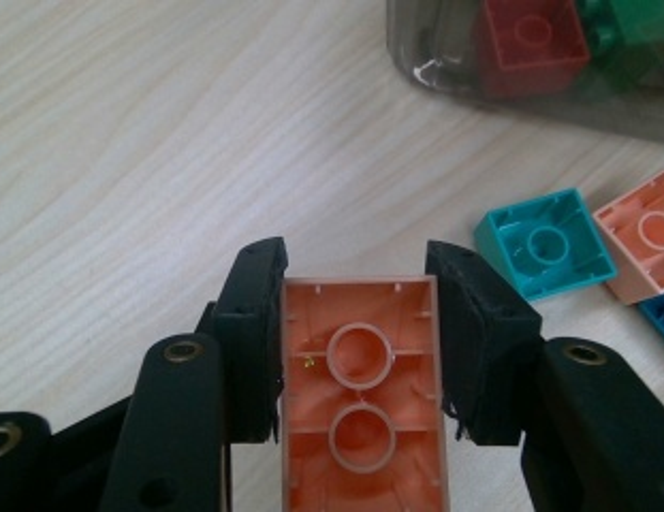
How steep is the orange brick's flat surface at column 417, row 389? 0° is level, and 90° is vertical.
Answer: 5°
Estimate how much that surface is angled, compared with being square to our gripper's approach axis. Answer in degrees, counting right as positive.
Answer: -2
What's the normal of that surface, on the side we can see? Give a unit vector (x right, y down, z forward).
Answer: x=0.01, y=-0.21, z=-0.98
